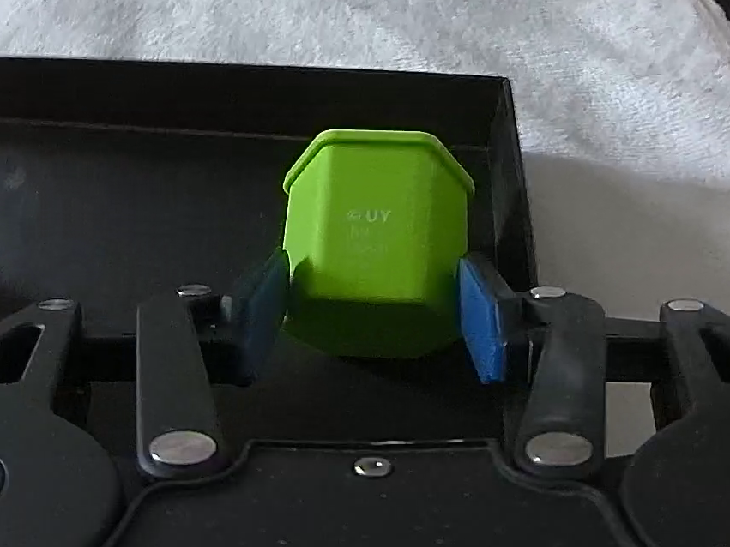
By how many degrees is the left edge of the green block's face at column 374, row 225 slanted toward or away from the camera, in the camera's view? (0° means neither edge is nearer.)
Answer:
away by 4 deg
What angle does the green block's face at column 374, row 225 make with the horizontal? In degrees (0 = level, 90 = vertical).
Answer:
15 deg
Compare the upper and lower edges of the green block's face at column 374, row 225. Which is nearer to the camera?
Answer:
lower
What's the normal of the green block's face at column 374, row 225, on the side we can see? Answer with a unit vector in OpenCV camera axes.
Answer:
x=-0.08, y=-0.36, z=-0.93
